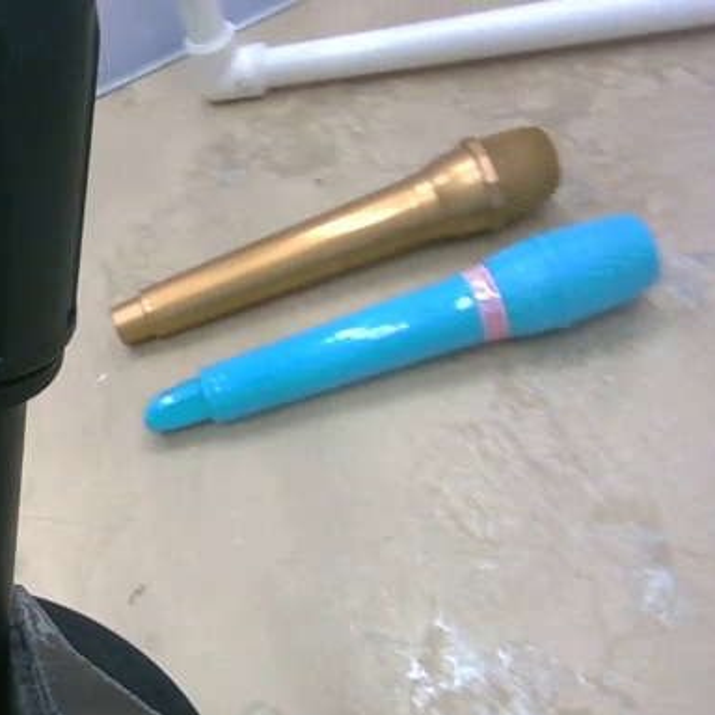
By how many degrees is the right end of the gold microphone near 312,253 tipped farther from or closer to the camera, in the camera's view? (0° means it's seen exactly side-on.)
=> 0 degrees.
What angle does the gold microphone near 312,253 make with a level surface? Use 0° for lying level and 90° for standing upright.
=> 5 degrees.
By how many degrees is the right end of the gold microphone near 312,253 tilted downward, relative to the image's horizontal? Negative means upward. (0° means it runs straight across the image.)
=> -21
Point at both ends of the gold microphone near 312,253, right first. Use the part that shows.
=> 558,159 and 115,329
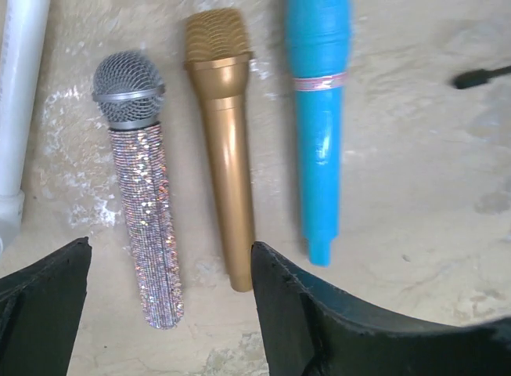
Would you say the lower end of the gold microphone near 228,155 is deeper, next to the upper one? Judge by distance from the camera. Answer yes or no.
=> Yes.
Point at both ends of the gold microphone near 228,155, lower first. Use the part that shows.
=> 242,292 and 213,10
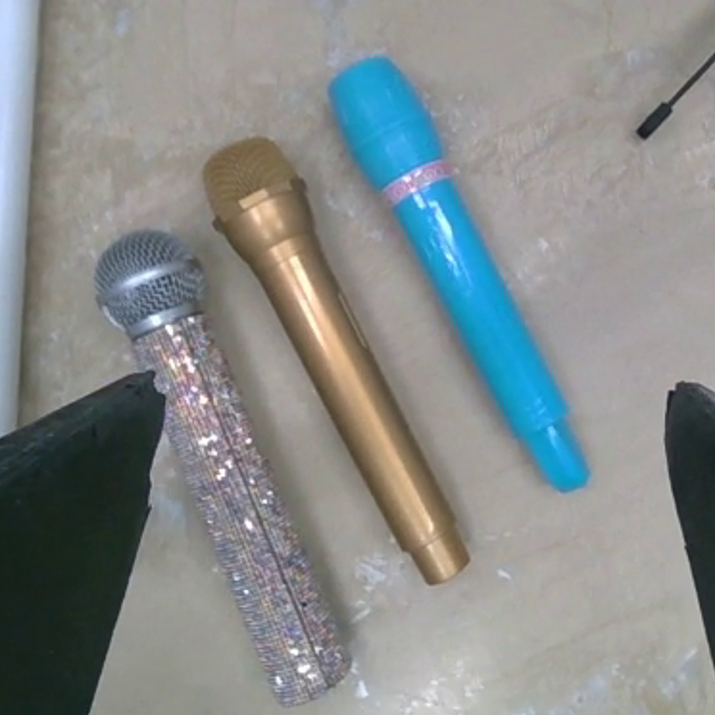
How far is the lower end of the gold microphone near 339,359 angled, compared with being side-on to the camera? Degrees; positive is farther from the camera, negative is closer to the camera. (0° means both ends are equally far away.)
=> 3
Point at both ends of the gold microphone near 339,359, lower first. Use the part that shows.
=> 451,577 and 230,146
